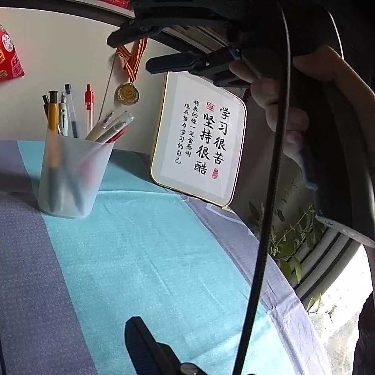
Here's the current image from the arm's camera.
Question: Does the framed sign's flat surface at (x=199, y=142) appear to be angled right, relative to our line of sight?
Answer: Yes

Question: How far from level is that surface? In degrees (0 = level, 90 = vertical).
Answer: 65 degrees

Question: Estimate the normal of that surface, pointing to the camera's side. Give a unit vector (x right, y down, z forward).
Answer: [0.48, 0.09, -0.87]

